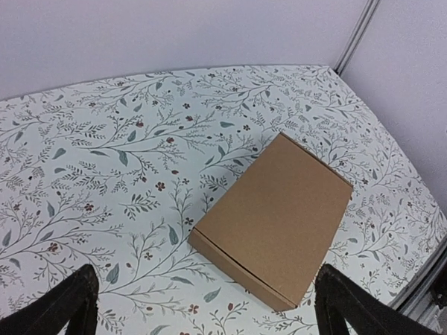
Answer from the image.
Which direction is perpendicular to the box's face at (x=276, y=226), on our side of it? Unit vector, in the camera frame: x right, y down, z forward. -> x=0.22, y=-0.55, z=-0.80
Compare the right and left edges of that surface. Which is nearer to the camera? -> left
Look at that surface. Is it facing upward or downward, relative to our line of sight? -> up
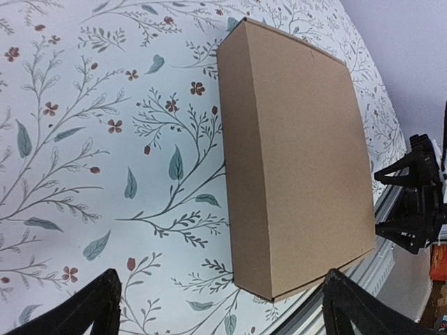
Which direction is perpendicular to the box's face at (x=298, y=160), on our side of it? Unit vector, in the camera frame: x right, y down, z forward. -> x=0.46, y=-0.15, z=-0.88
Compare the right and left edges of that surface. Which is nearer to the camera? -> left
